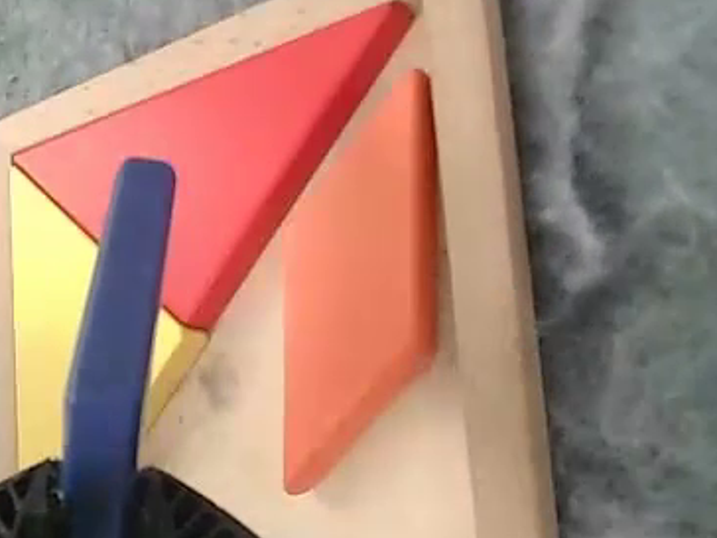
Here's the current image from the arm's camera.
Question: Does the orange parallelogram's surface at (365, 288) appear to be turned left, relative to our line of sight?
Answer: Yes.

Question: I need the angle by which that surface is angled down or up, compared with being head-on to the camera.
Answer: 8 deg up.

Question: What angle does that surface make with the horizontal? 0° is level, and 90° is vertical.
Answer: 1 deg.

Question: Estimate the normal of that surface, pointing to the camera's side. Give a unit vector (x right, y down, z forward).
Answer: [-0.46, -0.15, -0.87]

